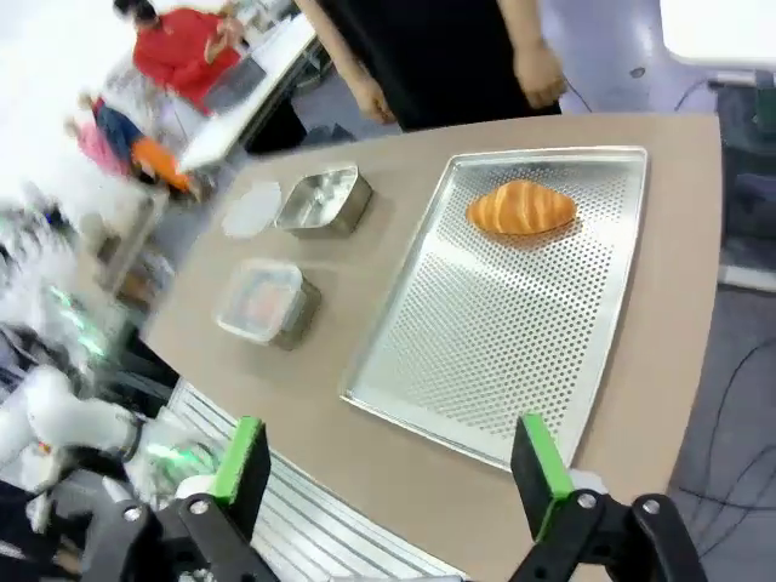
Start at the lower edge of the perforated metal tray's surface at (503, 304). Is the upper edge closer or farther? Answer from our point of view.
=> farther
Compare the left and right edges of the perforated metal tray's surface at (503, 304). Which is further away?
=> left
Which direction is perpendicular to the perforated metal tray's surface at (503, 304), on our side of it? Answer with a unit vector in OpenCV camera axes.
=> (-0.56, -0.47, -0.68)
